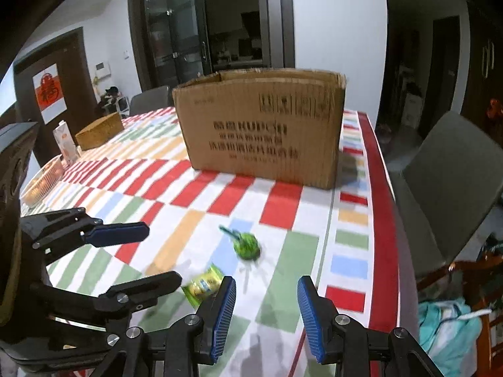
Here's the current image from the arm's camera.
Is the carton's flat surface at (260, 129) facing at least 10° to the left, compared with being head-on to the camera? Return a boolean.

True

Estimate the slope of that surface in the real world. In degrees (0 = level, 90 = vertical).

88°

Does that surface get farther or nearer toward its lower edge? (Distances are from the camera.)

Farther

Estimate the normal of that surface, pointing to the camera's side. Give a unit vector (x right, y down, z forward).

x=-0.37, y=0.63, z=-0.68

